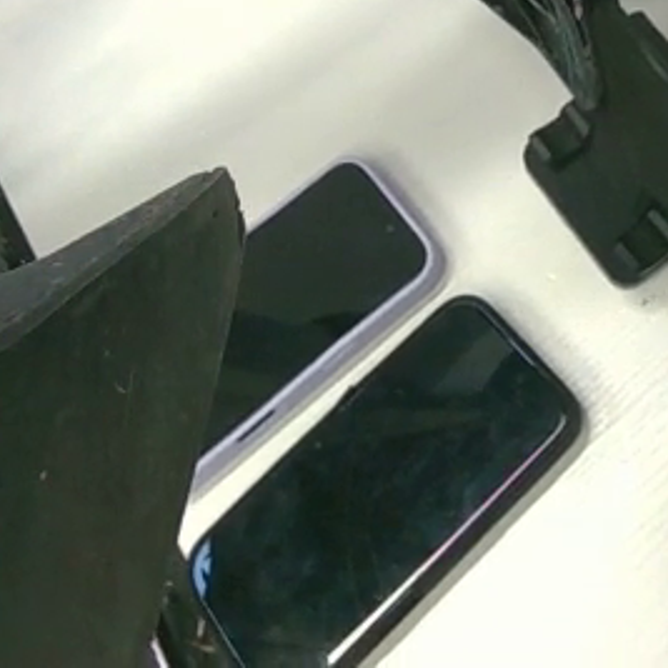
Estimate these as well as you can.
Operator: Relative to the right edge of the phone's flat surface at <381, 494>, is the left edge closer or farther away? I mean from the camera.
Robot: farther away
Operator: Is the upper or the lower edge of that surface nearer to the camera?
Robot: the lower edge
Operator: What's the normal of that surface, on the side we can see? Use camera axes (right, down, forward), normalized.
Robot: x=-0.40, y=-0.29, z=-0.87
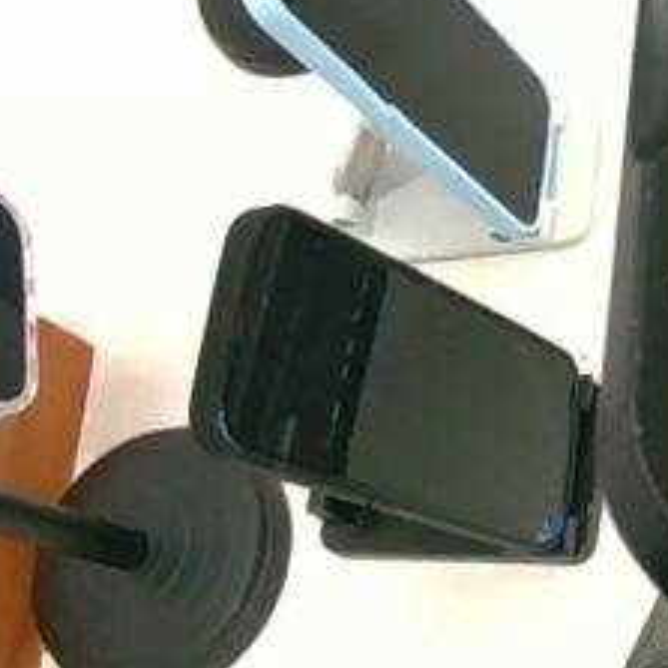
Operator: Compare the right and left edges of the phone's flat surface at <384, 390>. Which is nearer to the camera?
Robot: the left edge
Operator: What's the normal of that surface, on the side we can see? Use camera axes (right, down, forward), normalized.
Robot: x=0.67, y=-0.10, z=-0.73
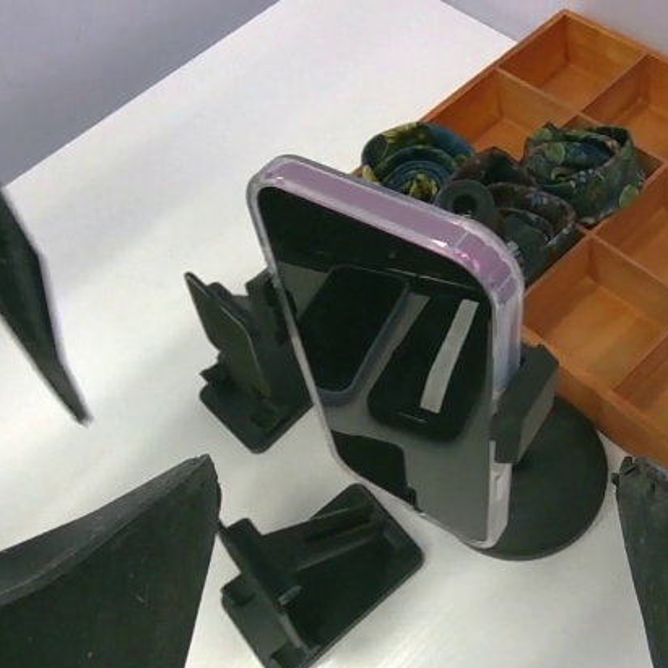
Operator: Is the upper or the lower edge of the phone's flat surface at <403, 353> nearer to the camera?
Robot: the upper edge
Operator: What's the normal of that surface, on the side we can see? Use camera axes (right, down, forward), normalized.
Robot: x=-0.60, y=0.67, z=-0.45
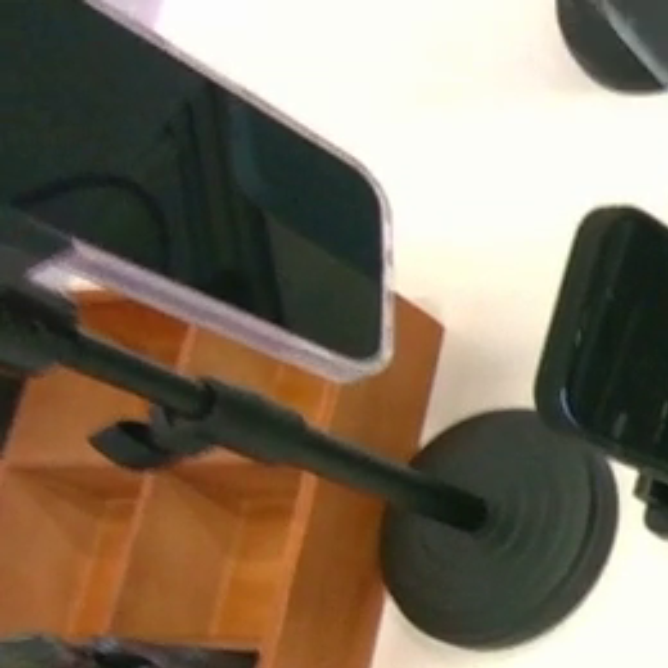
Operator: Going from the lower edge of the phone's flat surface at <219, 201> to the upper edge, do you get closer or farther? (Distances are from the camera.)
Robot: farther
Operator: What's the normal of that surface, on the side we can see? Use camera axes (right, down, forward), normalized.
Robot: x=0.64, y=-0.33, z=-0.70
